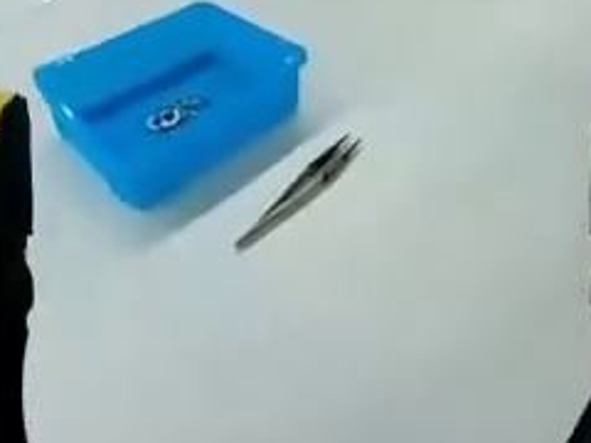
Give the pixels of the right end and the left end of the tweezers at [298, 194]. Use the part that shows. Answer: [358, 136] and [236, 249]
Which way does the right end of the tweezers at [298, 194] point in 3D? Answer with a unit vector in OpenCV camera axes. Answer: (0.61, -0.64, 0.47)
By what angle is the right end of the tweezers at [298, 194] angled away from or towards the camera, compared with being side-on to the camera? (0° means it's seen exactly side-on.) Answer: Away by 31°.
